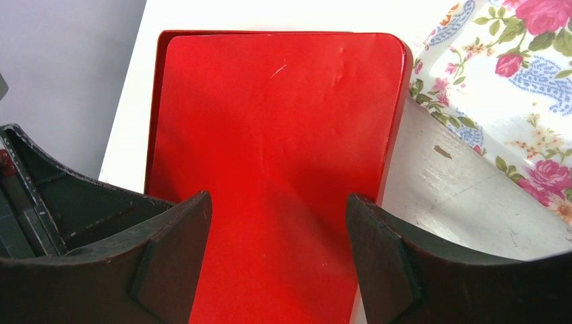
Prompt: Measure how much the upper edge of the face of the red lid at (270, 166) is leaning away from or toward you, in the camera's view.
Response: Toward by 5°

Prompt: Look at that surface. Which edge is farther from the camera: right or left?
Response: Left

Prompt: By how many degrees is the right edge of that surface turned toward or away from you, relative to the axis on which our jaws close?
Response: Toward by 36°

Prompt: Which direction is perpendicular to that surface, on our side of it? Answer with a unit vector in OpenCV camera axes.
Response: (-0.57, 0.06, -0.82)

